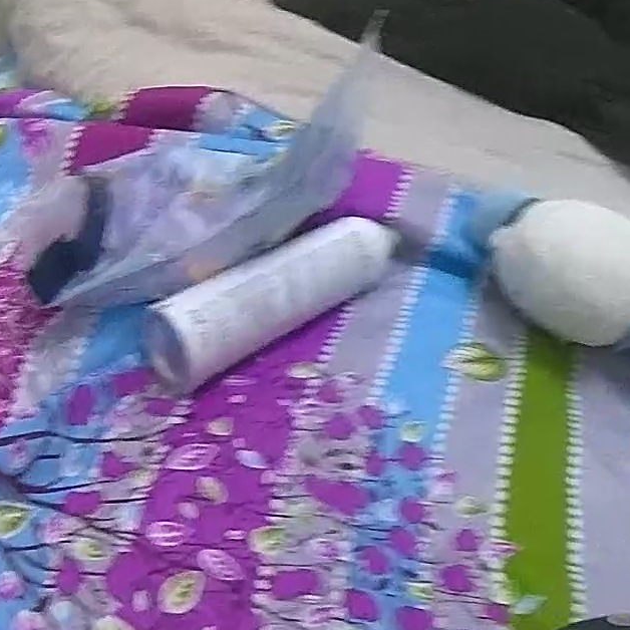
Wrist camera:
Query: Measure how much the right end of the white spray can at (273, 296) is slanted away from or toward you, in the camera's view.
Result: Away from me by 38 degrees.
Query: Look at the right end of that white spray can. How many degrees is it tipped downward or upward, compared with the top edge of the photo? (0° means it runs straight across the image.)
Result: Upward by 28 degrees.
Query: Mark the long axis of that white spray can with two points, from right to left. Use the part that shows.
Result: (399, 234) and (152, 365)
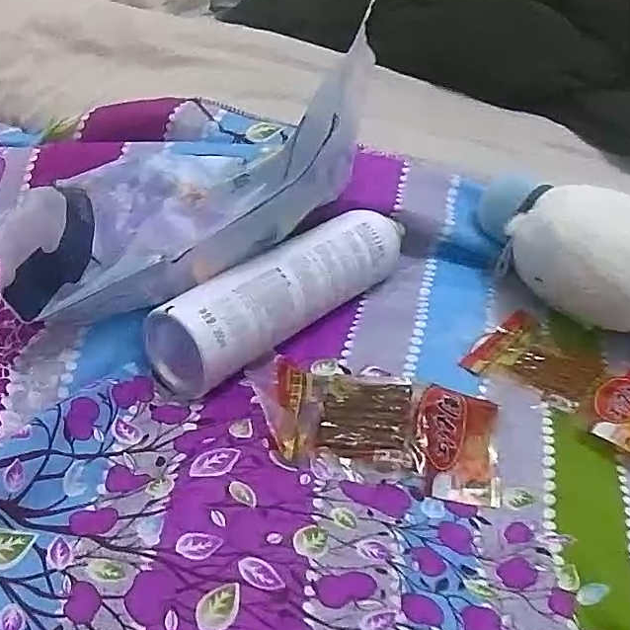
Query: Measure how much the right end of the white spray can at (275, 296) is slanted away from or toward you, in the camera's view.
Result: Away from me by 41 degrees.
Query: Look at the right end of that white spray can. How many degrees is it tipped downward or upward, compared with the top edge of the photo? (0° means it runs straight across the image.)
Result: Upward by 29 degrees.
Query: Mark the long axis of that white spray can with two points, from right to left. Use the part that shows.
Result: (402, 229) and (152, 370)
